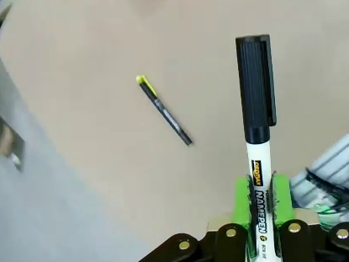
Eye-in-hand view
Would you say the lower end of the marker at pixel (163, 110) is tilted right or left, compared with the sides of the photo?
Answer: Right
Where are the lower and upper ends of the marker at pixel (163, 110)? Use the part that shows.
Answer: (190, 145) and (137, 76)
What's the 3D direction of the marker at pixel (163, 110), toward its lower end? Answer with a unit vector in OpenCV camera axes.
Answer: (0.62, 0.79, 0.01)
